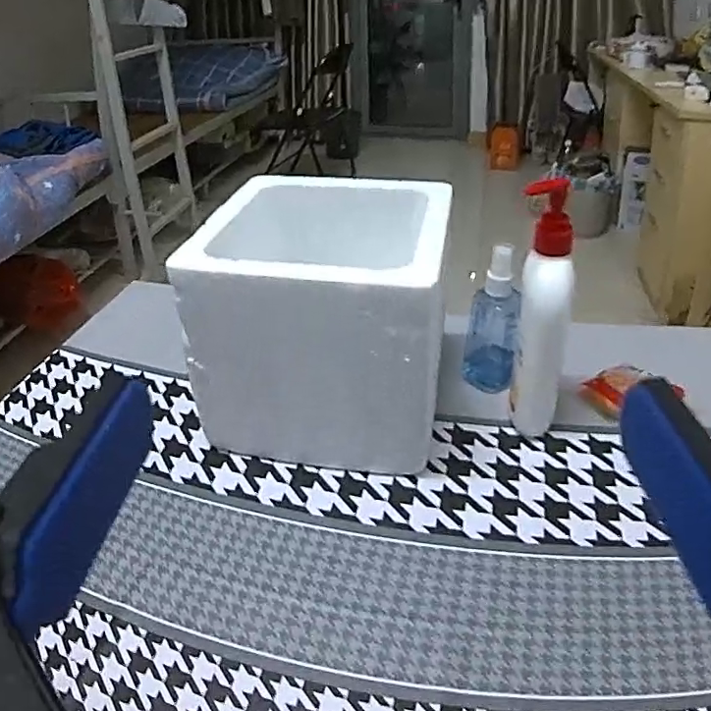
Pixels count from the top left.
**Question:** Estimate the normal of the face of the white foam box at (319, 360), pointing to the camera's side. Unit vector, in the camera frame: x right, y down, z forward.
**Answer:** x=-0.19, y=0.57, z=-0.80

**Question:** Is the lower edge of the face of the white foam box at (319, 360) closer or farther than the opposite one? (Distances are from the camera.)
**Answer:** Farther.

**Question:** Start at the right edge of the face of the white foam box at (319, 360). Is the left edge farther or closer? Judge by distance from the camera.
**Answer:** Farther.

